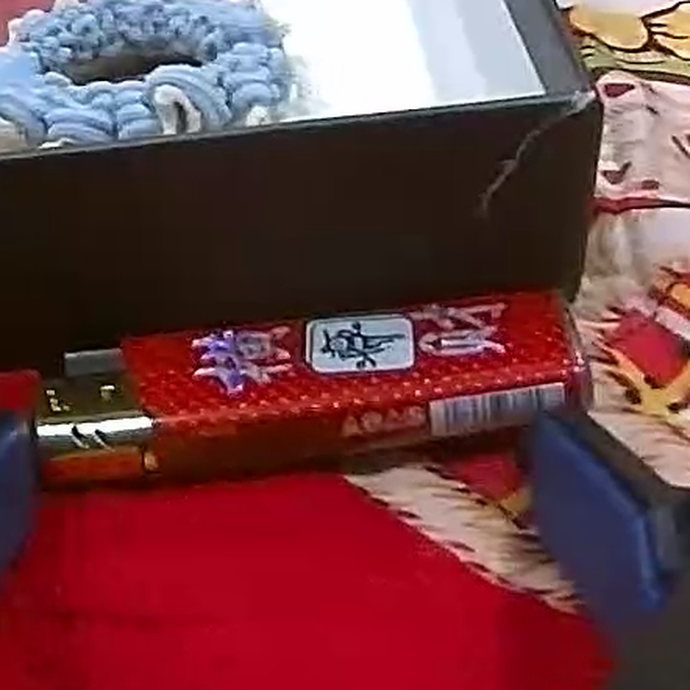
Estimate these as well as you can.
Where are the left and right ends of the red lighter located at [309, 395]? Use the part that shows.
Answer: [39, 437] and [577, 343]
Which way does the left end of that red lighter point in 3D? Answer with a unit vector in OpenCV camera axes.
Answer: (-0.98, 0.17, -0.07)
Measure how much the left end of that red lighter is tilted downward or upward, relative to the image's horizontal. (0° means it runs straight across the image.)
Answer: Downward by 10°
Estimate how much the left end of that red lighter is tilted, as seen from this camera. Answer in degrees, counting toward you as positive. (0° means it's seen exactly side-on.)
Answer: 2
